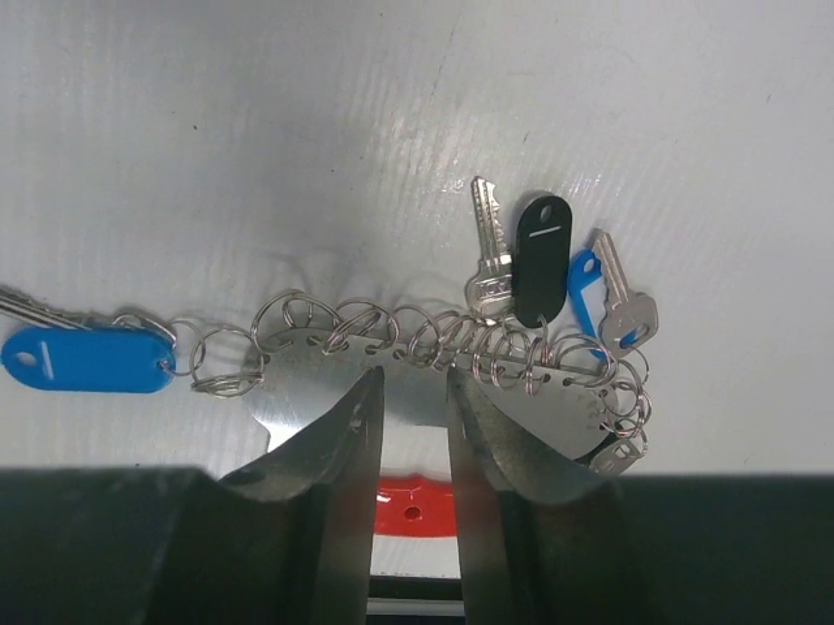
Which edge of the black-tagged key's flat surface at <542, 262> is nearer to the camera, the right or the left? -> left
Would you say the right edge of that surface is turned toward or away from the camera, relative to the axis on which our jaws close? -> away
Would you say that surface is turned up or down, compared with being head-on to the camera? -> down
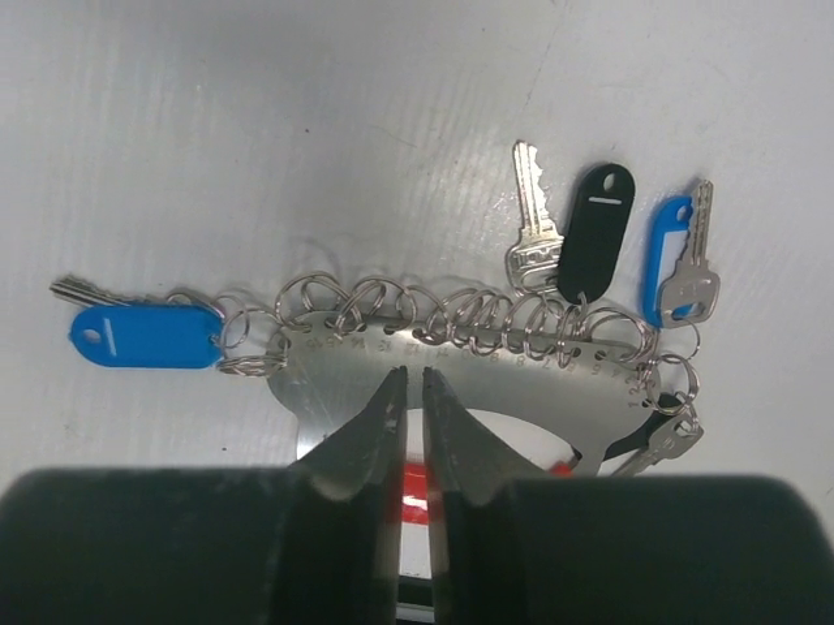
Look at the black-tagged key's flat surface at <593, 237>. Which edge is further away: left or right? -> right
